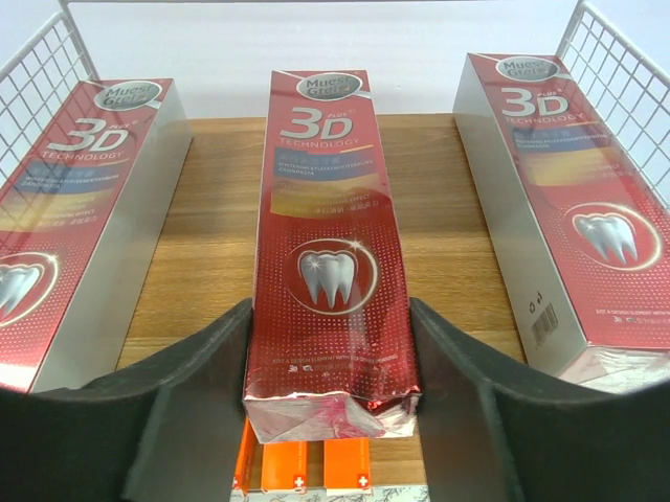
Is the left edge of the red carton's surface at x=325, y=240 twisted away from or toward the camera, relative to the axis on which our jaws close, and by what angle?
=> toward the camera by 1 degree
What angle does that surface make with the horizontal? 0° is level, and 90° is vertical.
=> 2 degrees
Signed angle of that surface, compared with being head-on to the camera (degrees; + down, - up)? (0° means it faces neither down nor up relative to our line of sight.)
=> -42
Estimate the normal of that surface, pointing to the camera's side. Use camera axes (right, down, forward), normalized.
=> x=0.01, y=-0.65, z=-0.76
